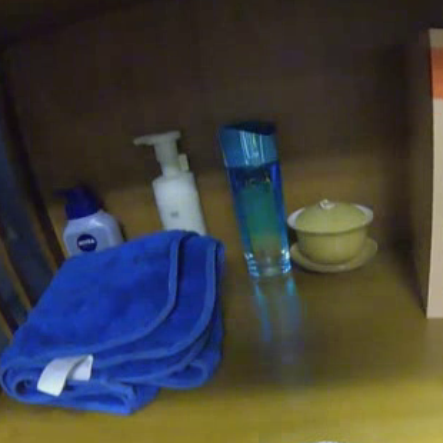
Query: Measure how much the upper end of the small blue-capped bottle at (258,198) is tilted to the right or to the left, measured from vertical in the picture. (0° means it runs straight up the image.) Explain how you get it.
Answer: Ends: upper (244,121); lower (273,275)
Result: 11° to the left.
